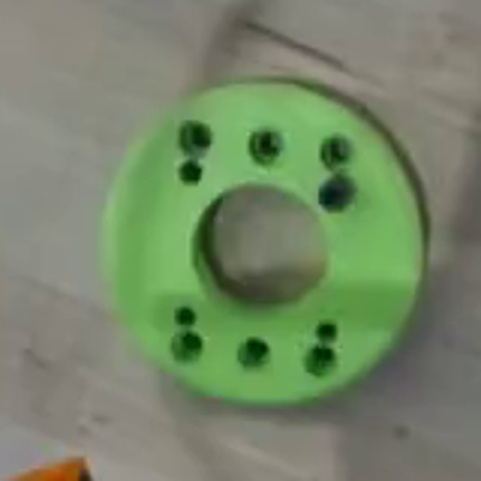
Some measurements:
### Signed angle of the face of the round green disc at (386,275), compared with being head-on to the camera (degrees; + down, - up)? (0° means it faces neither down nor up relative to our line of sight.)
11

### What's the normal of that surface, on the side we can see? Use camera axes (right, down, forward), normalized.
(-0.14, 0.15, -0.98)

